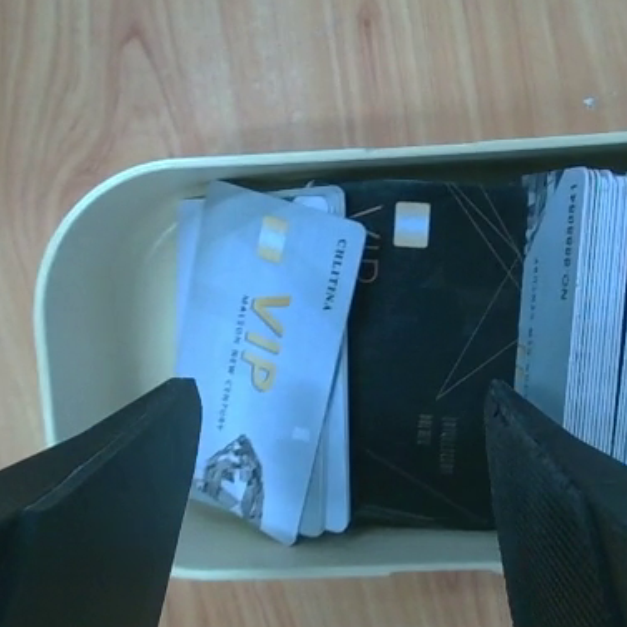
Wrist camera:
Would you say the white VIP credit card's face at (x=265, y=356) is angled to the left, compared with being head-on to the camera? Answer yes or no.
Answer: Yes
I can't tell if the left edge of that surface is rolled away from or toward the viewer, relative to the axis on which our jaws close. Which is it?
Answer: Away from the viewer
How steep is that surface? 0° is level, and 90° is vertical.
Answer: 29 degrees
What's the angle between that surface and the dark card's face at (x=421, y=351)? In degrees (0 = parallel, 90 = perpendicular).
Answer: 31 degrees
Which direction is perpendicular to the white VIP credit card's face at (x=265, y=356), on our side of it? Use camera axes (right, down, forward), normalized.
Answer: x=-0.60, y=0.06, z=-0.80
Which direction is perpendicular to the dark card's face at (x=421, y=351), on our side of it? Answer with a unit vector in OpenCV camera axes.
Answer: x=-0.12, y=0.12, z=-0.99
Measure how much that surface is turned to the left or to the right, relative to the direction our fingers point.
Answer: 3 degrees to the left
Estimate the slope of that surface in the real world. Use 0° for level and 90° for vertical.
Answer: 1 degree
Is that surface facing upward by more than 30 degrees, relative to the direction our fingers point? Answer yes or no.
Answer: Yes
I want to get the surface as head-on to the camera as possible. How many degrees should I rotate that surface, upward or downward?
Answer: Turn it 10 degrees upward
